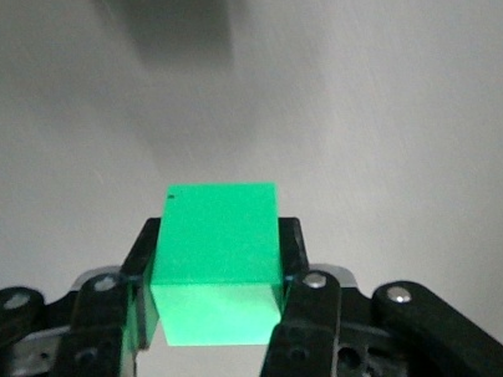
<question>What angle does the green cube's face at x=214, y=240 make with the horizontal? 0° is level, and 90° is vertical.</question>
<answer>89 deg</answer>
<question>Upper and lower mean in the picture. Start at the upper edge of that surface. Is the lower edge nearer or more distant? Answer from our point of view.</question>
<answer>Nearer</answer>
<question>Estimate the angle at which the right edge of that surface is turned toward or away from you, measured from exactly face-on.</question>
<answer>4 deg toward</answer>
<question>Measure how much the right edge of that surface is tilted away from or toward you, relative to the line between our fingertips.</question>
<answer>1 deg away</answer>
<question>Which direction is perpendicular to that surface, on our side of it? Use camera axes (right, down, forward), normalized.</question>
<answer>x=-0.01, y=-0.63, z=-0.78</answer>
